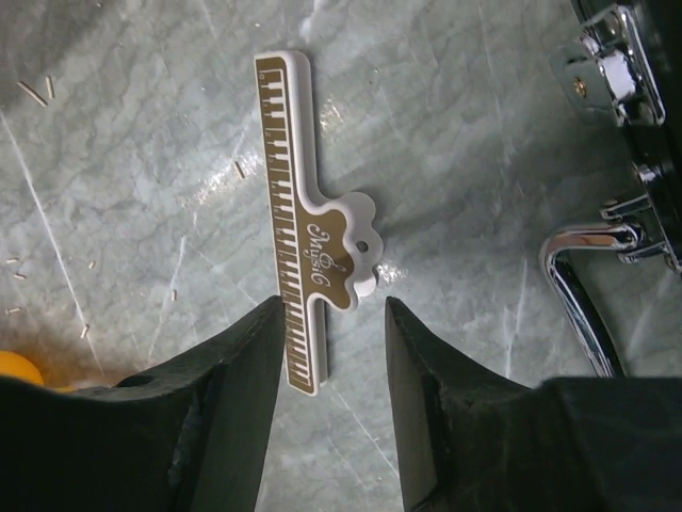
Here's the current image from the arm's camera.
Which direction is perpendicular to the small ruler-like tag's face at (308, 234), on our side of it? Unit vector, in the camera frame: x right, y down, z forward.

x=-0.63, y=0.31, z=-0.71

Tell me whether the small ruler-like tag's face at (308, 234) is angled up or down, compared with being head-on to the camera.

Down

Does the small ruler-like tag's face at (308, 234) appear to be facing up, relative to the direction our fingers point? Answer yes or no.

Yes

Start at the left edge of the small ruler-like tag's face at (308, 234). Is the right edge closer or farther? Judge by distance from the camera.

Closer

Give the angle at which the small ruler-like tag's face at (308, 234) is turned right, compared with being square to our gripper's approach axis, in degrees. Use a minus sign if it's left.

-41

